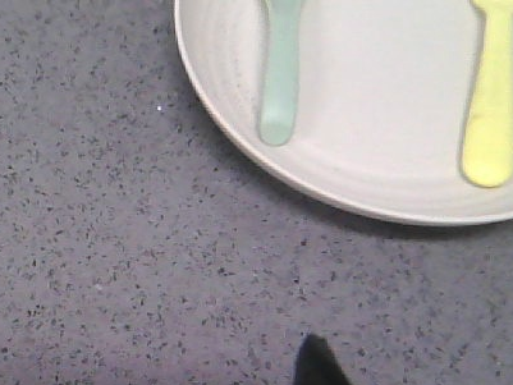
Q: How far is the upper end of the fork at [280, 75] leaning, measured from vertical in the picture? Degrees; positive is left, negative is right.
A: -5
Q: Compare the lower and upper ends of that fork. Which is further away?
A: Upper
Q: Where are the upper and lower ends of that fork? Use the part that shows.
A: [287, 0] and [274, 145]
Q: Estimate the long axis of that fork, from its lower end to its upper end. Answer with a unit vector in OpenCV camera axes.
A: (0.06, -0.84, 0.54)
